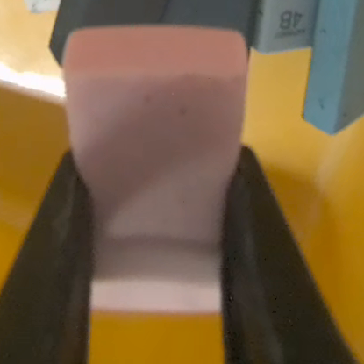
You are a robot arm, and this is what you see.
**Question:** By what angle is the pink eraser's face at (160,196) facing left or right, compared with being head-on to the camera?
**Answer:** 0 degrees

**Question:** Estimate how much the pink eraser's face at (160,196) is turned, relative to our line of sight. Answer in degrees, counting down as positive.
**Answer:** 49

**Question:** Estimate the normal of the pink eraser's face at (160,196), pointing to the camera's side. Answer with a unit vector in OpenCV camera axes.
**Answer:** (0.03, 0.74, -0.67)

